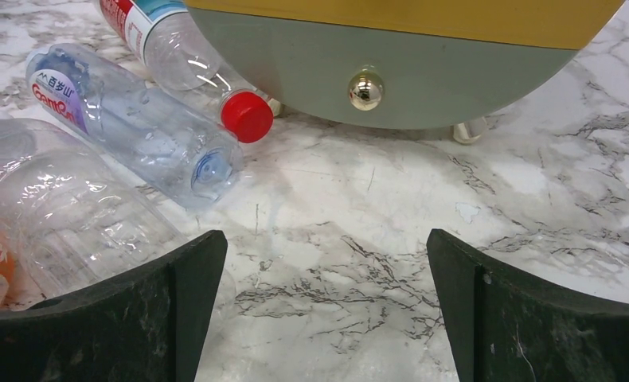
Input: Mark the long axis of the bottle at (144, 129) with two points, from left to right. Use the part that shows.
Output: (32, 52) and (227, 187)
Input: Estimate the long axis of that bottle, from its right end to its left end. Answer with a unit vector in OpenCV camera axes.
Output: x=-0.81, y=-0.54, z=0.21
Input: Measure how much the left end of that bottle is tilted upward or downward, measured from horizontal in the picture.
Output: upward by 35°
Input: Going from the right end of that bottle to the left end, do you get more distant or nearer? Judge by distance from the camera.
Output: more distant
